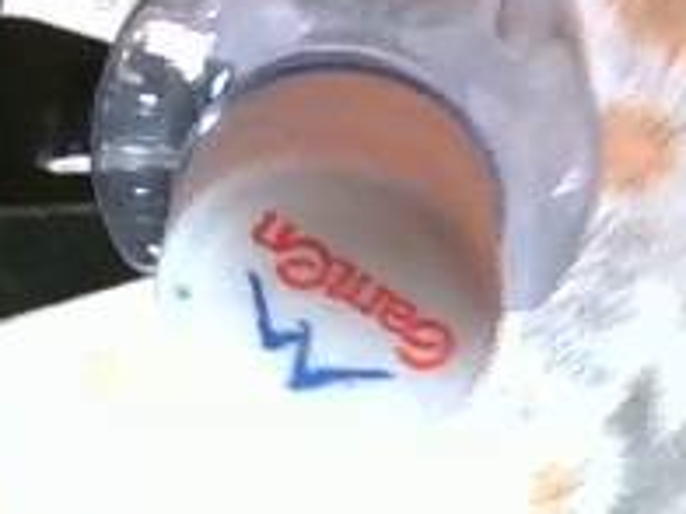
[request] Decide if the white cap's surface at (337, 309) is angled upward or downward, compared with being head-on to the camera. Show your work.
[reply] Normal (right, down, forward): x=0.02, y=0.47, z=-0.88
Result: down
